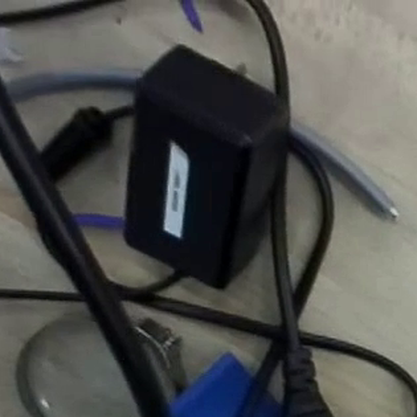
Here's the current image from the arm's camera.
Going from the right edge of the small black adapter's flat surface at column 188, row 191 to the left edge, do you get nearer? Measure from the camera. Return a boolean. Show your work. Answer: Normal (right, down, forward): (-0.50, 0.50, -0.71)
Result: false
